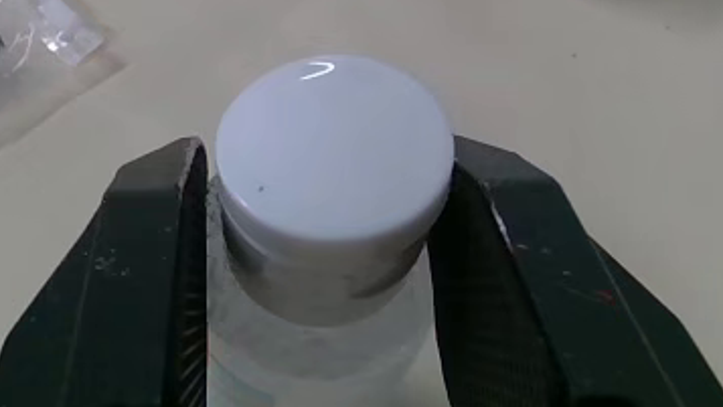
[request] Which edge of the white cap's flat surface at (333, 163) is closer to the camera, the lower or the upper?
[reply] Lower.
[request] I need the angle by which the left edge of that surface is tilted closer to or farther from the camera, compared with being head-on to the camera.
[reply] 2° closer.
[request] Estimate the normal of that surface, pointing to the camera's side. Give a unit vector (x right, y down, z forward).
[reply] (0.06, -0.60, -0.80)
